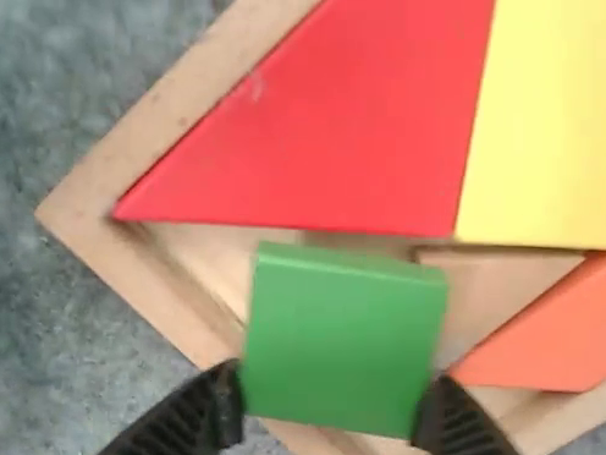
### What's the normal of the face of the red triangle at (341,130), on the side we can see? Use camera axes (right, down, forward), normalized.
[0.01, 0.25, -0.97]

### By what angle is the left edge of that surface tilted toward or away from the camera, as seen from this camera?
4° toward

